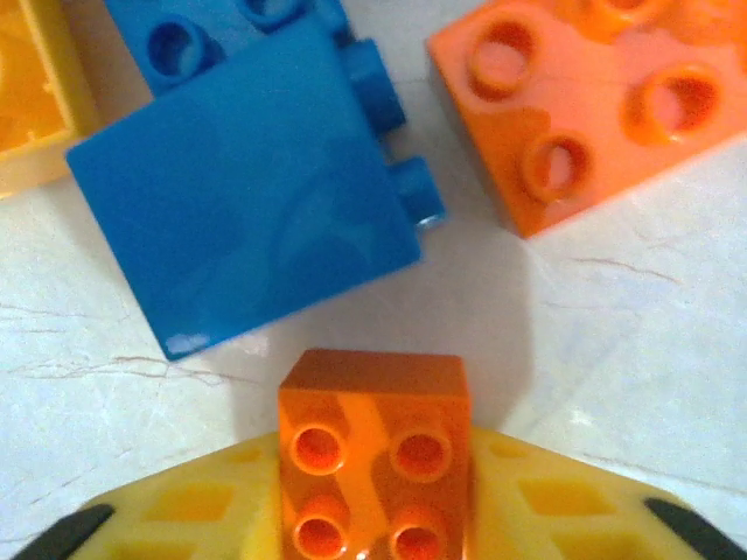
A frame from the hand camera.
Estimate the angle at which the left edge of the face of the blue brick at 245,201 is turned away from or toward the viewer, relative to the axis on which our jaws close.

7° away

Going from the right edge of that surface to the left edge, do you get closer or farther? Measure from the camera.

Farther

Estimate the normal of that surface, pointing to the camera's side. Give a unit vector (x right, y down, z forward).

(-0.13, 0.17, -0.98)

